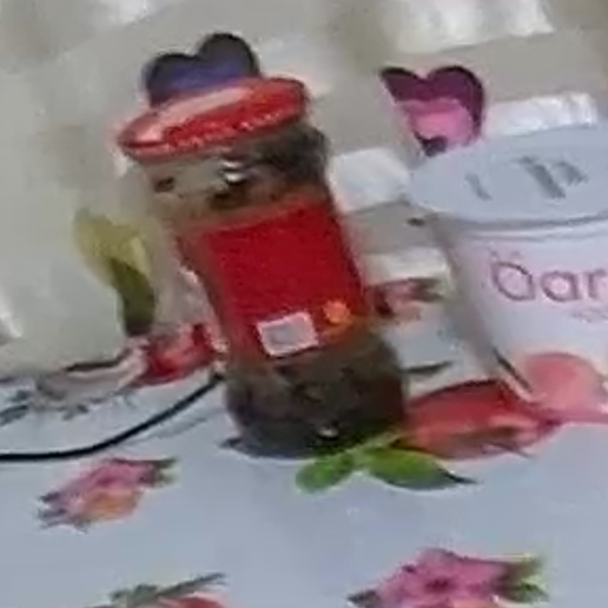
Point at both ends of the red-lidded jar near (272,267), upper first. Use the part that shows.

(202,88) and (335,450)

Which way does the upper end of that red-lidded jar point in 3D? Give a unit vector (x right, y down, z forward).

[-0.27, -0.90, -0.35]

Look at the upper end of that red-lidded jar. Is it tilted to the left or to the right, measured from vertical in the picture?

To the left.

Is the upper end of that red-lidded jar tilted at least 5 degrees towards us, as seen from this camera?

Yep.

